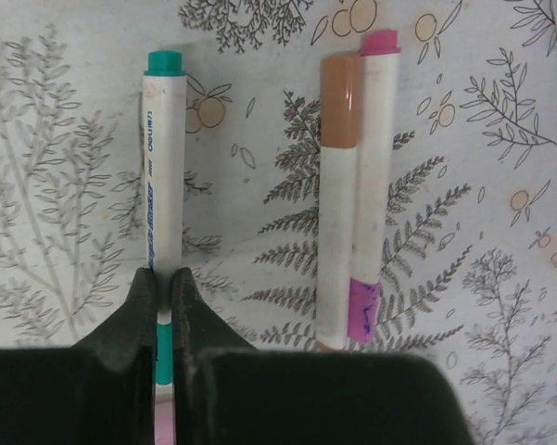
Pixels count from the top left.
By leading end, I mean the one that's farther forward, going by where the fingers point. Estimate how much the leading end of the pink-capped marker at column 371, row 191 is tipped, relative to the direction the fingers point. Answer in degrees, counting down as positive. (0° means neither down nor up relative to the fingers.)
-61

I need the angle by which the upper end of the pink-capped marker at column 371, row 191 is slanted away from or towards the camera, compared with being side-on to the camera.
Towards the camera by 19°.

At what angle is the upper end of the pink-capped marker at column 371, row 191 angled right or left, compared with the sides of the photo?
Right by 5°.

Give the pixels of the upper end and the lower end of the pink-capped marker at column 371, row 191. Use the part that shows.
column 384, row 29 and column 358, row 341

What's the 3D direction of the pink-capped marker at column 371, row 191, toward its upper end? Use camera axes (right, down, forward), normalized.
[-0.01, -0.93, -0.37]

